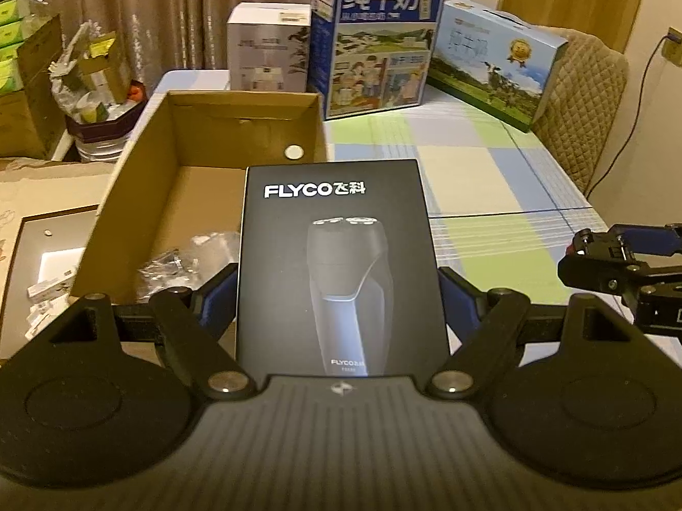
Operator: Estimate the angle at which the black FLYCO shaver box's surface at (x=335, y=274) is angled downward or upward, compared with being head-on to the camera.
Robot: 19 degrees up
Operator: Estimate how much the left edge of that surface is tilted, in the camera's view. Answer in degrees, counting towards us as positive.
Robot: 1
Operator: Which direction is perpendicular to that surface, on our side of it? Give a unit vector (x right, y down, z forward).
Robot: x=0.02, y=-0.38, z=-0.92
